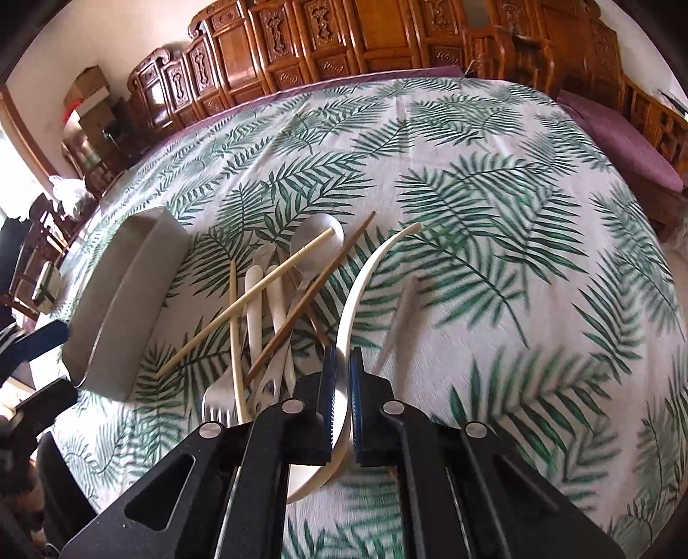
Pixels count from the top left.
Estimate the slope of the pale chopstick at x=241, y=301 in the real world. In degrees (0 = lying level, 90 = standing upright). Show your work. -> Ends: left x=155, y=378; right x=333, y=230
Axis, right to left (right, down, forward): x=-0.79, y=0.60, z=-0.07
Up: x=-0.23, y=-0.53, z=-0.81
Result: 5 degrees
